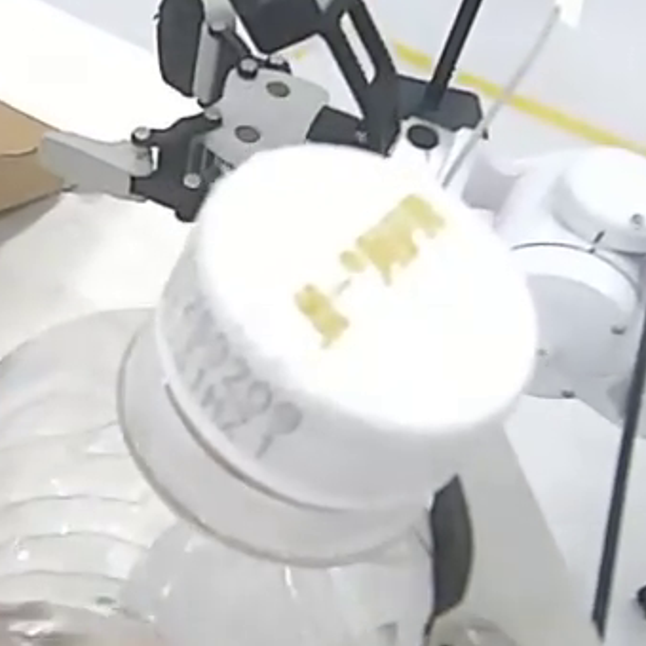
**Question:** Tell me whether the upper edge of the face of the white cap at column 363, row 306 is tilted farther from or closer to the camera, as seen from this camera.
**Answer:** farther

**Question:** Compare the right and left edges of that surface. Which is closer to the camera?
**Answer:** left

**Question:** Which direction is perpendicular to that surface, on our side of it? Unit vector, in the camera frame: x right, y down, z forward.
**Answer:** x=0.31, y=-0.54, z=-0.79

